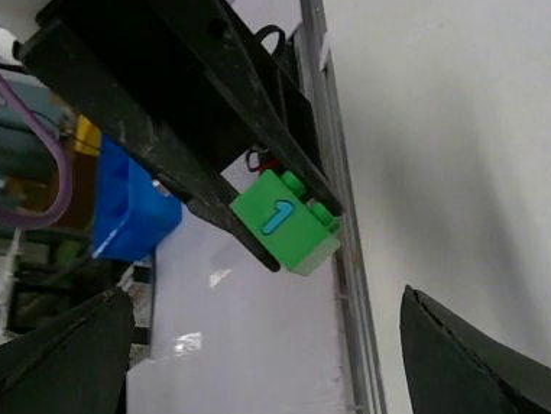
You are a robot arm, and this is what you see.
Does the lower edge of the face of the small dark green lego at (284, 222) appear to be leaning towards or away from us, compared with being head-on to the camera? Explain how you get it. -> Normal (right, down, forward): [-0.24, -0.24, -0.94]
Result: Towards
